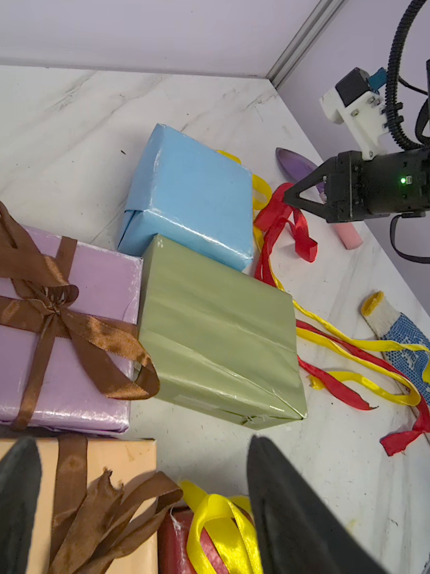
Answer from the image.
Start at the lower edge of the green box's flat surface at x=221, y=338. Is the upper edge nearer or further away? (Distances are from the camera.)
Further away.
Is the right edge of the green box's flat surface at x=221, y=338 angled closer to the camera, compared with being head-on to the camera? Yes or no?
No.
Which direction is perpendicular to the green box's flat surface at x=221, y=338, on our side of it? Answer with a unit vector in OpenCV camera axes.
(0.52, -0.45, -0.73)
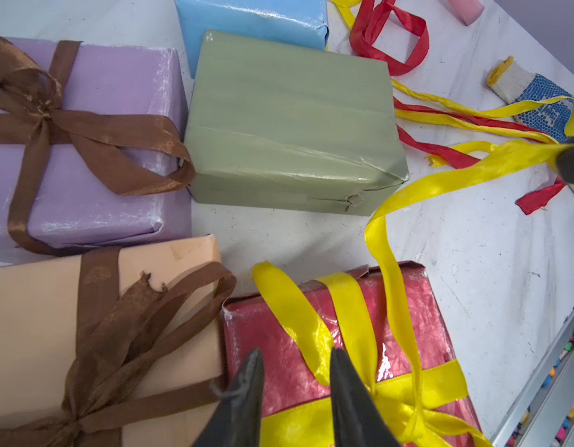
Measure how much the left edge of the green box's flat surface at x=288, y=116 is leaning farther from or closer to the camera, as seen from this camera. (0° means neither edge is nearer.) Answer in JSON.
{"direction": "closer", "degrees": 8}
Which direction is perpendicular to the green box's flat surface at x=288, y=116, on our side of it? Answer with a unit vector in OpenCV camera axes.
(0.09, -0.34, -0.93)
